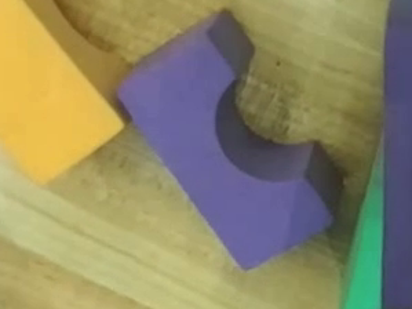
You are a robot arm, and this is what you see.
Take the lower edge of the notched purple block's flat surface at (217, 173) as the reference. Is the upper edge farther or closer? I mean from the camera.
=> Closer
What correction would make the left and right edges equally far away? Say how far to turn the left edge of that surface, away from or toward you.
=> Turn it 12 degrees toward me
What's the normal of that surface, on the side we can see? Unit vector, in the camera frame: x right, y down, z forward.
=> (-0.20, 0.32, -0.93)
